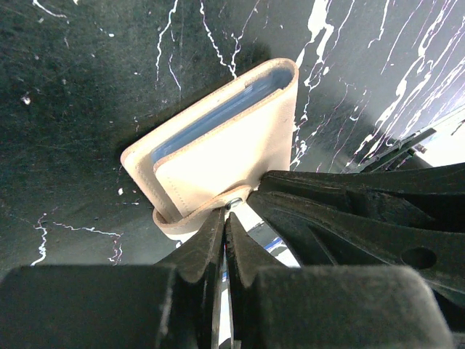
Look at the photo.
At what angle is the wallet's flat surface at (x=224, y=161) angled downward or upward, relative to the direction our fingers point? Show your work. Normal (right, down, forward): x=0.55, y=0.68, z=-0.48
Fingers: x=0.00, y=-0.76, z=0.65
Result: down by 5°
